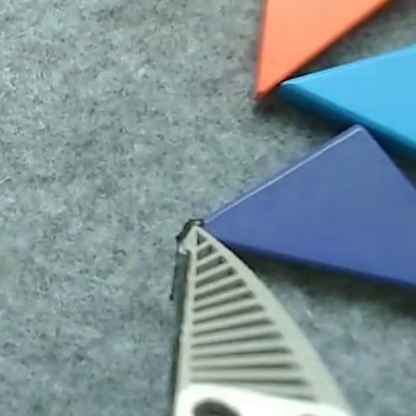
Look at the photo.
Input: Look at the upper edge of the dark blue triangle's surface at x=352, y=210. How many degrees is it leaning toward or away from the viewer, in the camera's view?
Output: away by 6 degrees
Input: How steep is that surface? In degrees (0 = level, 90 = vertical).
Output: 2 degrees
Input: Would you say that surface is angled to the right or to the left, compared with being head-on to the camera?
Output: right
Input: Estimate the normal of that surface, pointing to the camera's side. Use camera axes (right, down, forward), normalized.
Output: (0.09, -0.09, -0.99)
